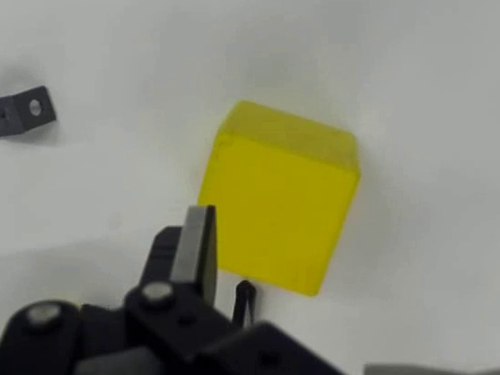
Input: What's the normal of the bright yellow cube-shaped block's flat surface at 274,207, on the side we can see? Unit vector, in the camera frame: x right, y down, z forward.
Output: (-0.13, 0.34, -0.93)
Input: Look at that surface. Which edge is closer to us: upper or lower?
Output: the upper edge
